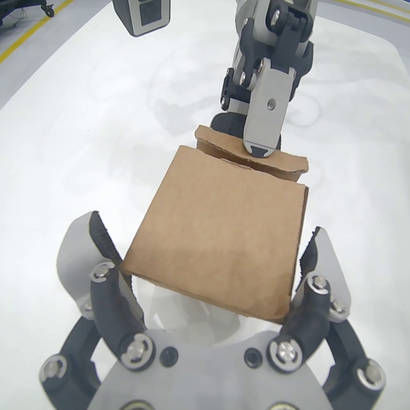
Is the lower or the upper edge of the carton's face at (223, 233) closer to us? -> The lower edge
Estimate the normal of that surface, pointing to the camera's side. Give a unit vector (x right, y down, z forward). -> [0.05, -0.48, -0.88]
